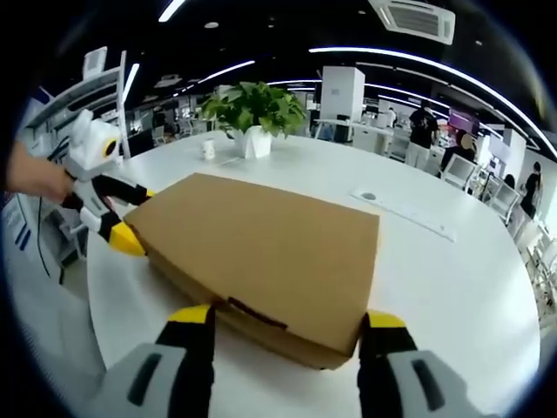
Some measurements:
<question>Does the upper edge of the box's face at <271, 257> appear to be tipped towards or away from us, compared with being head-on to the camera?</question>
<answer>Away</answer>
